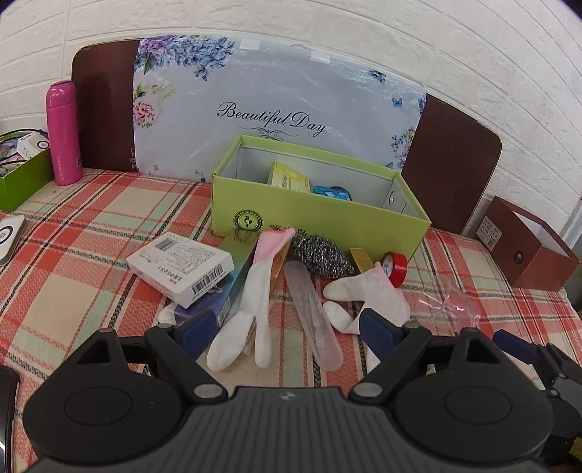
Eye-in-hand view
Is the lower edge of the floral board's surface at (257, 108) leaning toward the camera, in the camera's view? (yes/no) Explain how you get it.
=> Normal (right, down, forward): (0.00, 0.59, -0.81)
Result: no
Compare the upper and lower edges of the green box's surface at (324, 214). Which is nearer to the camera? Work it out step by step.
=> Normal (right, down, forward): (-0.04, 0.63, -0.78)
Result: the upper edge
